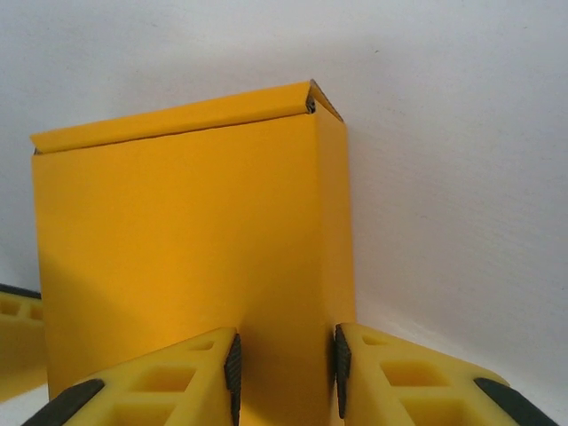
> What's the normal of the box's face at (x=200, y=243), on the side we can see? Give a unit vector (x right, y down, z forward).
x=-0.40, y=0.03, z=-0.92
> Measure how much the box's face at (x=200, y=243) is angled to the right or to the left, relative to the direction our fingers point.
left by 25°
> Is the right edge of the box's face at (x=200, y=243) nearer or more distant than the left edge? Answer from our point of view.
nearer
